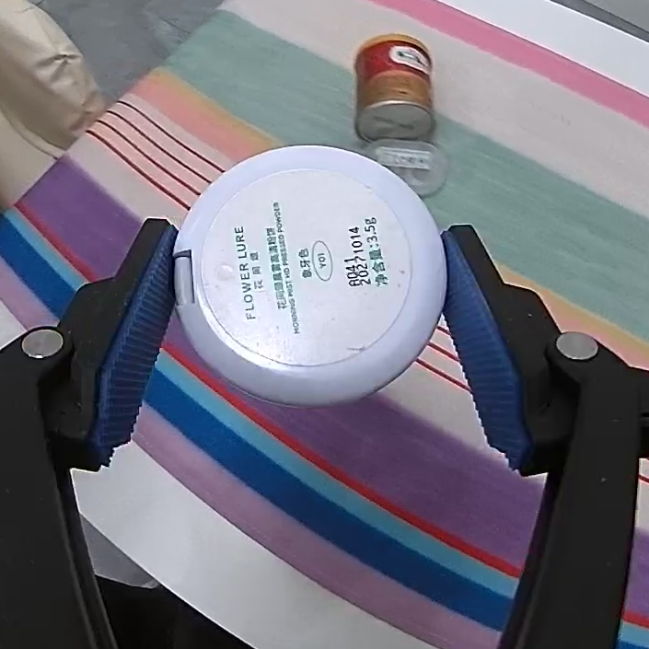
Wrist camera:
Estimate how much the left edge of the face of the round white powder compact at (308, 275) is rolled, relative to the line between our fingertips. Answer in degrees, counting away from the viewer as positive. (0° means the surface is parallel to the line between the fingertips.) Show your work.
Normal (right, down, forward): (0.03, -0.17, -0.99)
Line between the fingertips: (1.00, -0.01, 0.04)
Result: 0

